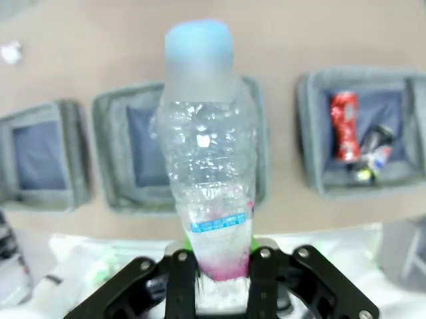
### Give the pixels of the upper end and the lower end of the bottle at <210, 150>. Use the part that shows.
<196, 21> and <223, 280>

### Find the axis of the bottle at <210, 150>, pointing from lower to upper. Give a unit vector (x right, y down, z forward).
[-0.11, -0.99, 0.01]

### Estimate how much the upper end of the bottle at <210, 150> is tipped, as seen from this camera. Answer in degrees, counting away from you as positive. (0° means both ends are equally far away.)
4

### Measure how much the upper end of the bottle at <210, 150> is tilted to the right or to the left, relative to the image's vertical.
6° left.

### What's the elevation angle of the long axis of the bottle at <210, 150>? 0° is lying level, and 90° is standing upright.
9°.

